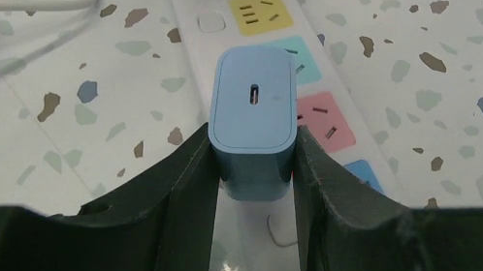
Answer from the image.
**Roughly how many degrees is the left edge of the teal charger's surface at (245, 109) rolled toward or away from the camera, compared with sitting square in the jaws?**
0°

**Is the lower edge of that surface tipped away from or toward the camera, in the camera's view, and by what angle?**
30° toward

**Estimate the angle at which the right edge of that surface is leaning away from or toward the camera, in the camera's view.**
3° toward

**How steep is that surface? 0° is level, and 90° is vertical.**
4°

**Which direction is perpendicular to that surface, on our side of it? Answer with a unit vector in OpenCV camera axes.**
[-0.06, -0.45, -0.89]

